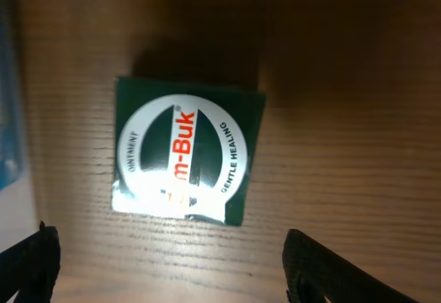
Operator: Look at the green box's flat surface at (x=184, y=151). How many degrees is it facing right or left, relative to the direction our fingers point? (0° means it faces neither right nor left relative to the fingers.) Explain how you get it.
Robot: Normal (right, down, forward): [0.04, 0.30, -0.95]
Fingers: [-0.15, -0.42, 0.90]
Result: left by 7 degrees
